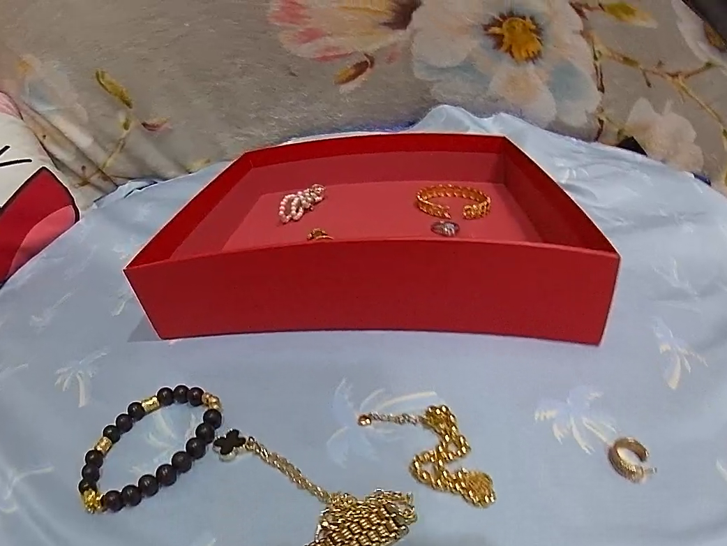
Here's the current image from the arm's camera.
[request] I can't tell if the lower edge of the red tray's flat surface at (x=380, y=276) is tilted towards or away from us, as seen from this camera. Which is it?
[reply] Away
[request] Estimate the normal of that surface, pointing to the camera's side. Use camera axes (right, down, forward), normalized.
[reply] x=-0.08, y=0.50, z=-0.86
